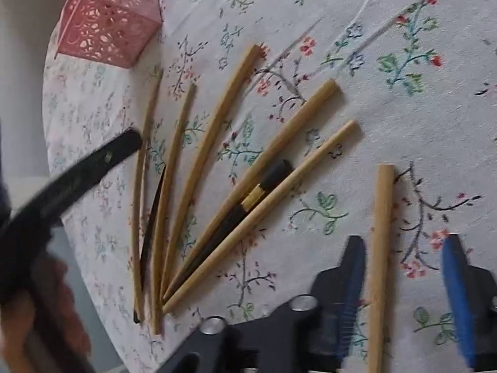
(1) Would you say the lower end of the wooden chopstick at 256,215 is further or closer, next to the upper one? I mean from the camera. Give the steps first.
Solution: Ends: lower 165,313; upper 356,121
Axis, upper to lower (right, down, forward): [-0.59, 0.60, 0.53]
Result: Further.
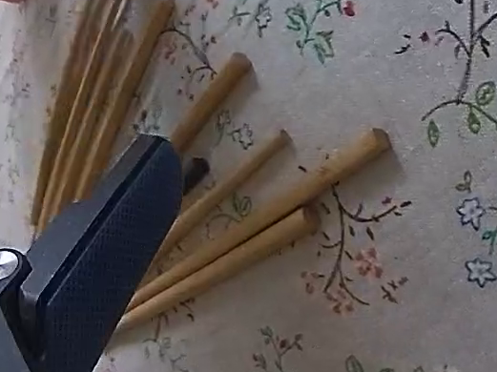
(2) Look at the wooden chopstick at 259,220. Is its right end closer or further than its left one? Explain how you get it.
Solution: Ends: right 387,134; left 130,301
Axis, left to right (right, down, forward): [0.59, -0.44, -0.68]
Result: Closer.
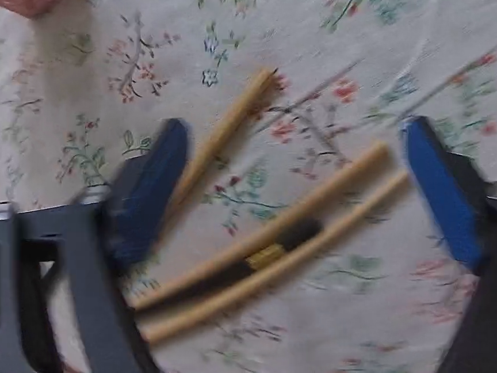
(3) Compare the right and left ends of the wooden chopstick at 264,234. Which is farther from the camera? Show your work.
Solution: Ends: left 133,306; right 386,145
Axis, right to left (right, down, forward): [-0.76, 0.56, 0.31]
Result: The left end.
